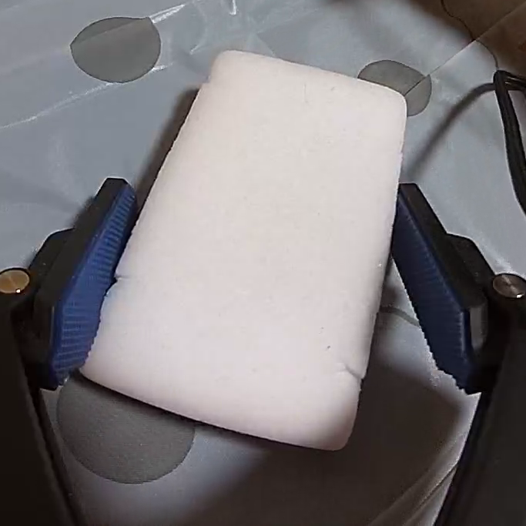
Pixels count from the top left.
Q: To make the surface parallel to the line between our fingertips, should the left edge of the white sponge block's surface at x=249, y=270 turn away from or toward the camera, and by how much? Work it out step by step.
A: Normal (right, down, forward): (0.04, -0.32, -0.95)
Line between the fingertips: (1.00, 0.00, 0.02)
Result: turn it away from the camera by 1°
